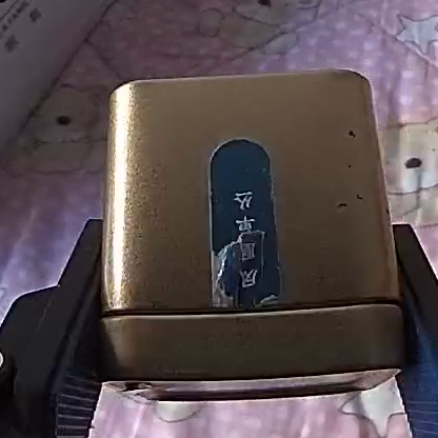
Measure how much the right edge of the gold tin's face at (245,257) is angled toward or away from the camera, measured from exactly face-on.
Toward the camera by 5 degrees.

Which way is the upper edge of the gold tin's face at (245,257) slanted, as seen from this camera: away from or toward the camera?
Away from the camera.

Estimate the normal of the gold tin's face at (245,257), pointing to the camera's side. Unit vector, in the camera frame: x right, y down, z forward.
(-0.13, -0.30, -0.94)

